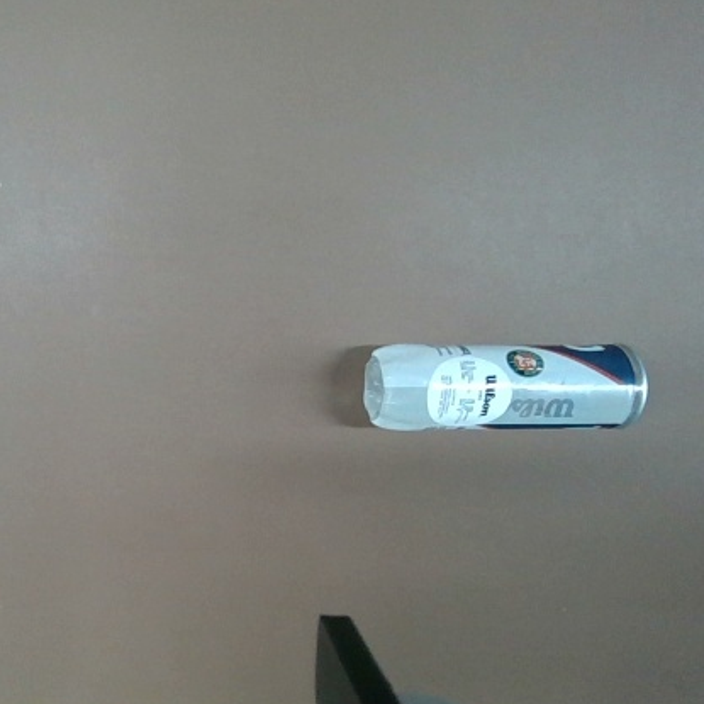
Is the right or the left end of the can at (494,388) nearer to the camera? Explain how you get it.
Ends: right (647,386); left (365,391)
Axis, left to right (right, down, forward): (0.97, -0.01, 0.26)
Result: left
